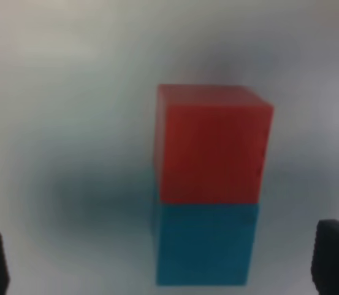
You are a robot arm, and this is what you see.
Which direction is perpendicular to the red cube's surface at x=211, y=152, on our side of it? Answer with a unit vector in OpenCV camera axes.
(0.15, 0.33, -0.93)
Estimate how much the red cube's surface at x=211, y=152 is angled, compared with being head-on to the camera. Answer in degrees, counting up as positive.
-21
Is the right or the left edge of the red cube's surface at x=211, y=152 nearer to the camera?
Left.
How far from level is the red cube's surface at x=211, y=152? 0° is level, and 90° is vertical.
2°.
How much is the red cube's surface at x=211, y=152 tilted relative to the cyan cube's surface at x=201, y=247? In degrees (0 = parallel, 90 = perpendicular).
3°.
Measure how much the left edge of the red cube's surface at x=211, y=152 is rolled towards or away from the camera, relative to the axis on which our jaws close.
3° towards.
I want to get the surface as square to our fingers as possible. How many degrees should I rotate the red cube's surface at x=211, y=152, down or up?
Turn it 3° down.
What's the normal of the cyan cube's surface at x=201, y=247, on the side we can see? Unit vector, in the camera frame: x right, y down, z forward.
(0.13, 0.28, -0.95)
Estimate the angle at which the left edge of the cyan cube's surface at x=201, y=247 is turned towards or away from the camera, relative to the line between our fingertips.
2° towards.
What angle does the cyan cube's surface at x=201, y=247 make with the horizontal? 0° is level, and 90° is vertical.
2°.
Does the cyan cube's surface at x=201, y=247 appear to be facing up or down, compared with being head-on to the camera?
Down.
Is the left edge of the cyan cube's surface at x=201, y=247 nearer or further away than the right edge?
Nearer.
